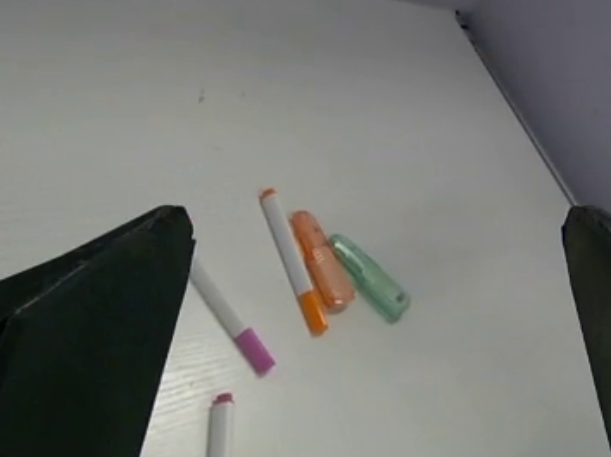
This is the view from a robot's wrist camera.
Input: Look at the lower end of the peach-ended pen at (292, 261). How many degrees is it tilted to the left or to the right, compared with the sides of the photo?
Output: Right by 22°.
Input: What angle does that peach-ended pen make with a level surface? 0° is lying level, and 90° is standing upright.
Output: 1°.
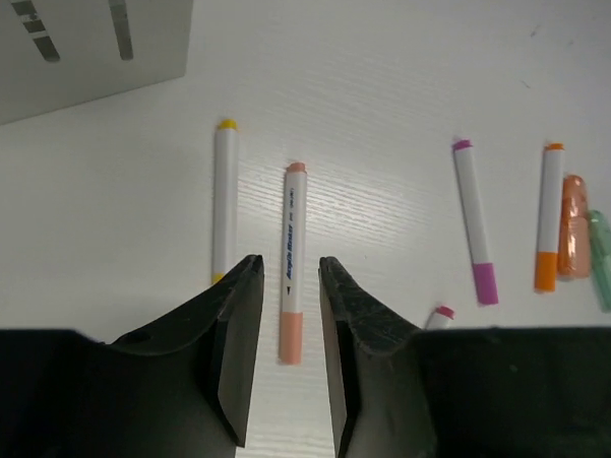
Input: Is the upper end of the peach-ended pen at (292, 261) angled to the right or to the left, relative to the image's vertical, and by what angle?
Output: Right by 2°.
